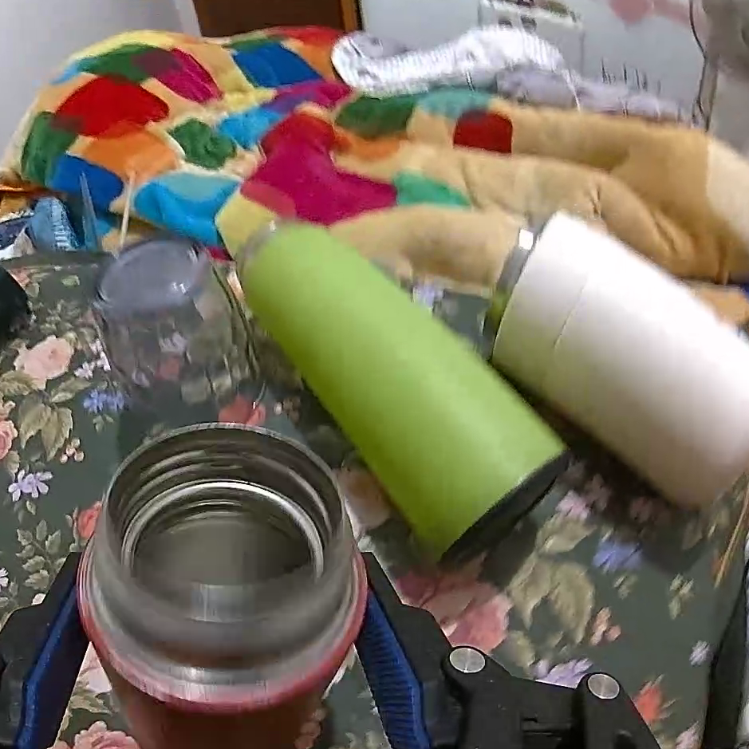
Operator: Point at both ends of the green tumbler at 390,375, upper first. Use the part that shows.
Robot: 252,236 and 512,526
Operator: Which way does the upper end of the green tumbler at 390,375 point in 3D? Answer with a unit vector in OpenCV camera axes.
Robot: x=-0.58, y=-0.65, z=0.49
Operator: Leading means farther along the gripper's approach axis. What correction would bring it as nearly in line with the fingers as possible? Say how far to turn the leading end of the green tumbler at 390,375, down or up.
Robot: turn it down by 37°
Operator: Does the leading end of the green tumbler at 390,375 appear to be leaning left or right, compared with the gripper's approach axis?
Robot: left
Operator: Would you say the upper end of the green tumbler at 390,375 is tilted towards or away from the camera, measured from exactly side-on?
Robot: away from the camera
